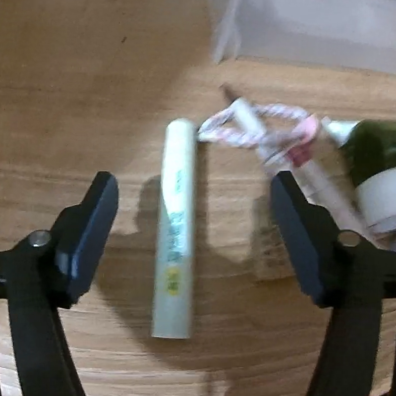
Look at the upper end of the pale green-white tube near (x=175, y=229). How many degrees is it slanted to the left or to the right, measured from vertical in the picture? 3° to the right
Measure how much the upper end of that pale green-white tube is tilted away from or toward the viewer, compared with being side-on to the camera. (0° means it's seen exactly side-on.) 18° away from the viewer
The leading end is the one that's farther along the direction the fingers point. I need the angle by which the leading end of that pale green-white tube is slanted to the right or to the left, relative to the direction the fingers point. 2° to the right
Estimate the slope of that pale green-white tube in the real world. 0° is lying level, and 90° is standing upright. 3°
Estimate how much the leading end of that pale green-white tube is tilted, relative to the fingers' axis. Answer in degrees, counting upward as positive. 35
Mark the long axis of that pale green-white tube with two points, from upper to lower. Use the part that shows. (x=181, y=118) and (x=171, y=338)
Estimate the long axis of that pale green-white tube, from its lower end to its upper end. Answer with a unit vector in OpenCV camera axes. x=0.01, y=-0.93, z=0.37
